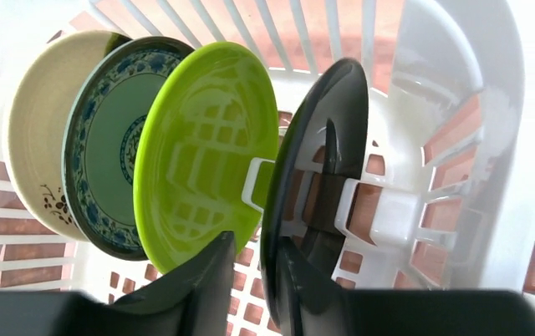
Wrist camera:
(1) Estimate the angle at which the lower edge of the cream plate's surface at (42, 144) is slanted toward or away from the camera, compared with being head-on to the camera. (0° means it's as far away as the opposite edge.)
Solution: 8° away.
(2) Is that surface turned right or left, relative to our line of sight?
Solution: Right.
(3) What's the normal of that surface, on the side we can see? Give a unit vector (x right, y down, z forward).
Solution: [0.97, 0.15, -0.19]
